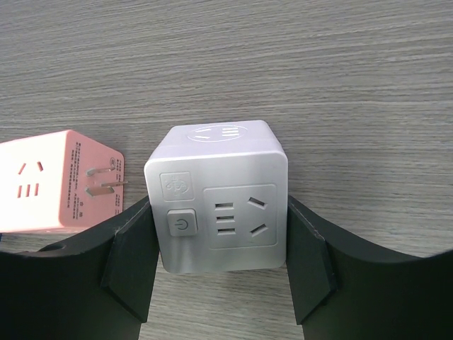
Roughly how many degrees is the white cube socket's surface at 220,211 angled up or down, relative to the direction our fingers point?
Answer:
30° up
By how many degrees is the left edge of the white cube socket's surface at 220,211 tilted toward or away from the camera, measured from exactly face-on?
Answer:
2° away
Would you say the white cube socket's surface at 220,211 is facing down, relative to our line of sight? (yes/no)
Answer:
yes
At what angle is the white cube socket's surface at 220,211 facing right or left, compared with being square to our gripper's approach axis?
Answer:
0°
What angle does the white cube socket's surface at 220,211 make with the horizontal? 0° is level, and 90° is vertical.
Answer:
36°
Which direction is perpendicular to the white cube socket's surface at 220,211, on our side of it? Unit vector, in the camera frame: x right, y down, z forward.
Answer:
x=-0.01, y=0.34, z=-0.94
